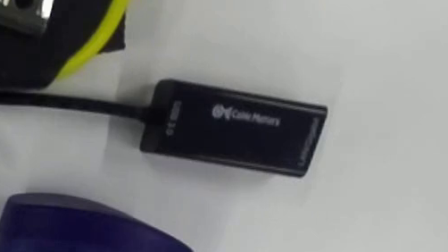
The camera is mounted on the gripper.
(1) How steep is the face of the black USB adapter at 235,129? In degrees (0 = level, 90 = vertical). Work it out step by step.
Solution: Normal (right, down, forward): (0.45, 0.05, -0.89)
Up: (0.47, 0.06, -0.88)
Result: 2°
